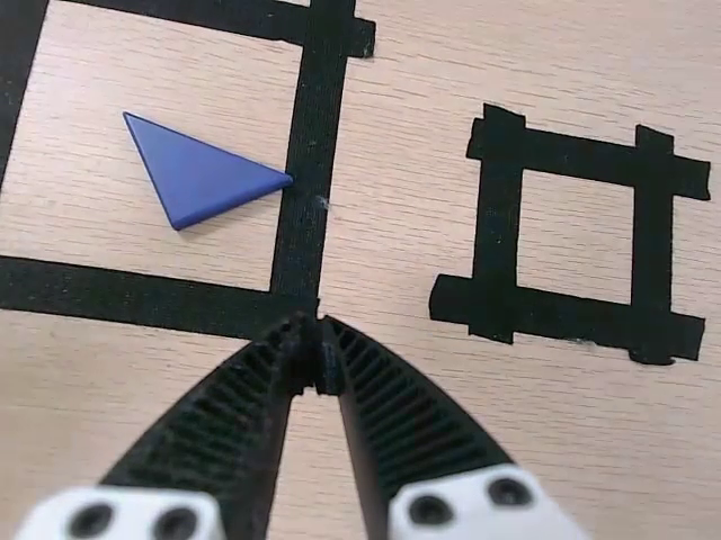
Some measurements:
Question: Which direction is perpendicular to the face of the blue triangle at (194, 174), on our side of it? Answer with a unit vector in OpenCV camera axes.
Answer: [0.12, -0.15, -0.98]

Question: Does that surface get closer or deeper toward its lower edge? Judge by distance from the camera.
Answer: Closer.

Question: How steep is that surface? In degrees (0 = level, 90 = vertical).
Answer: 1 deg.

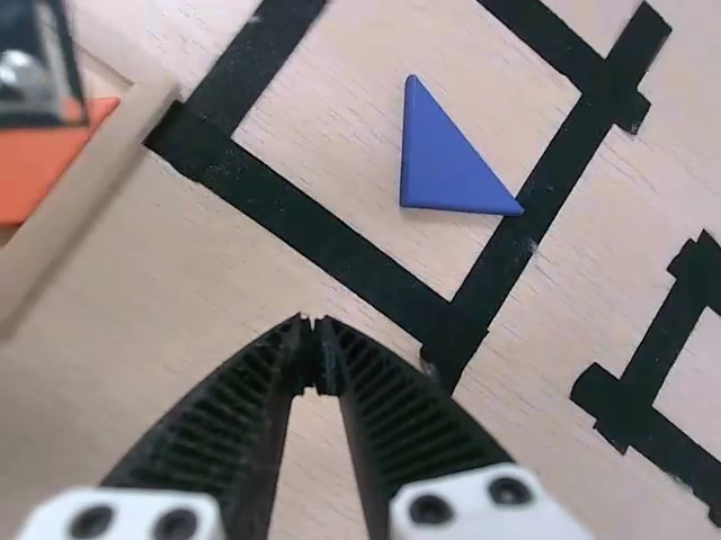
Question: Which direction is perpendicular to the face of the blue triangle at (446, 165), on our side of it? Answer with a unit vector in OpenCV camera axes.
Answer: [0.20, -0.02, -0.98]

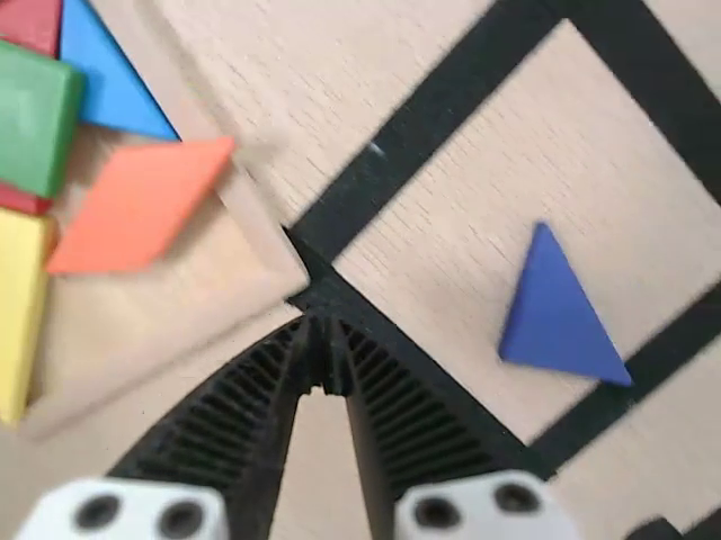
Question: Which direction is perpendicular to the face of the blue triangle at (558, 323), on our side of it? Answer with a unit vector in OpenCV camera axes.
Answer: [0.03, 0.30, -0.95]

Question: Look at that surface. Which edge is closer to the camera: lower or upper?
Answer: Upper.

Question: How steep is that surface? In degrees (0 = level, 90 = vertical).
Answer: 1 deg.

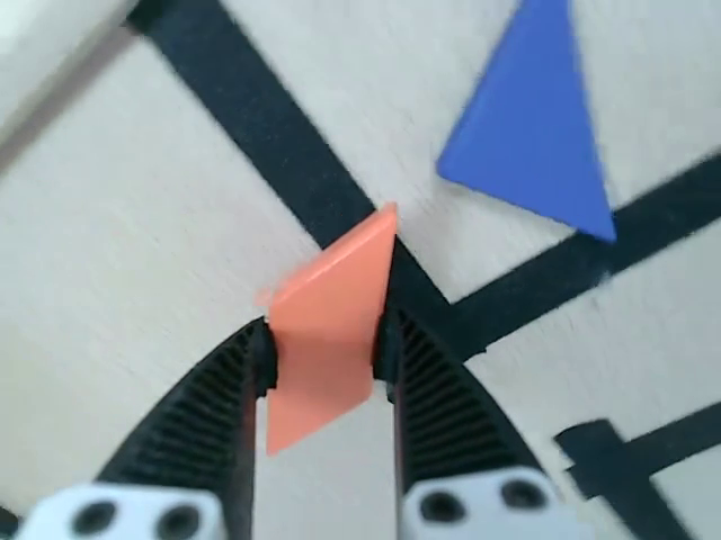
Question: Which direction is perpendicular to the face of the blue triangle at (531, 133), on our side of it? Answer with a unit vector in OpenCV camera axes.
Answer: [-0.03, 0.47, -0.88]

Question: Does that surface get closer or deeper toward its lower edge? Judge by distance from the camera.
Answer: Deeper.

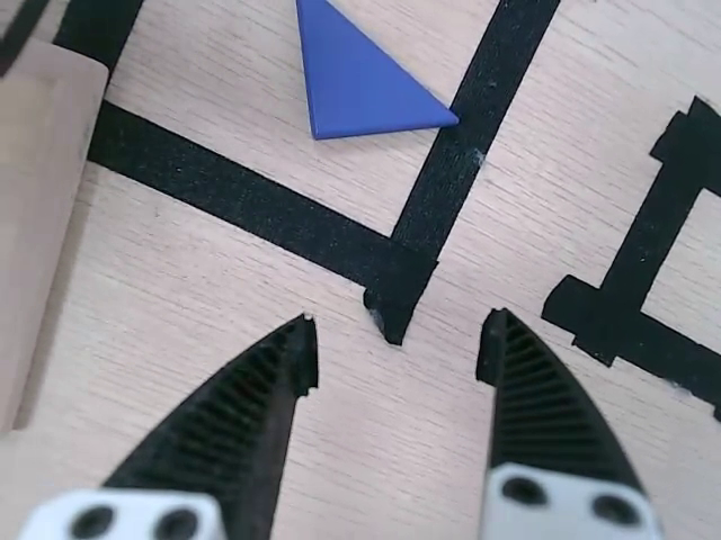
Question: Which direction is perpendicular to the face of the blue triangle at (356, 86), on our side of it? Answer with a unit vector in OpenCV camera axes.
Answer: [0.12, 0.14, -0.98]

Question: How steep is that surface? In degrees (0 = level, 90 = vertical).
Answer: 1 deg.

